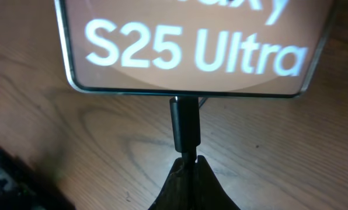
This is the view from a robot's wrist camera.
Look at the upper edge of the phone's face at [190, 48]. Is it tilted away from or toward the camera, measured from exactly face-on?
Toward

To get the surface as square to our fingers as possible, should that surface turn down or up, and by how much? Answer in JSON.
{"turn": "up", "degrees": 1}

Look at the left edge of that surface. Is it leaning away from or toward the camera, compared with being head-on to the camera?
Toward

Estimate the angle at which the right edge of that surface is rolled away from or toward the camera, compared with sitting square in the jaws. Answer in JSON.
{"direction": "away", "degrees": 9}

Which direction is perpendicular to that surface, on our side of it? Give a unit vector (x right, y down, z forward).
(0.10, 0.44, -0.89)

